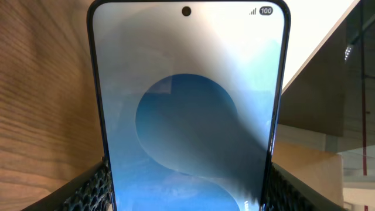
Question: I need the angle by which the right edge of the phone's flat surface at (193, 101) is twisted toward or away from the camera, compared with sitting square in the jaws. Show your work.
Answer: Normal (right, down, forward): (-0.05, 0.28, -0.96)
Line between the fingertips: (1.00, 0.01, -0.01)
Result: 2 degrees toward the camera

